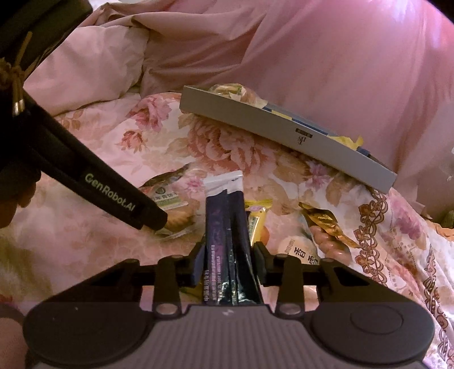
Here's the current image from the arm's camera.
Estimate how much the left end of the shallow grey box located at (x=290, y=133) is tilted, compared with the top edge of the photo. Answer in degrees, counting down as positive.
-23
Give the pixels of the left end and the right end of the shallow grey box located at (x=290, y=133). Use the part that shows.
(x=181, y=97) and (x=392, y=186)
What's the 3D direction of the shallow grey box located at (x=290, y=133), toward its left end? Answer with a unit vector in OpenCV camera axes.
x=-0.92, y=-0.37, z=0.12
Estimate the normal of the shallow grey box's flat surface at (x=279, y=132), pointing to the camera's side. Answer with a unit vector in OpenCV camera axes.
x=-0.31, y=0.48, z=-0.82
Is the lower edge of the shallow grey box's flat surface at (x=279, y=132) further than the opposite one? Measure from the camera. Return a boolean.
True
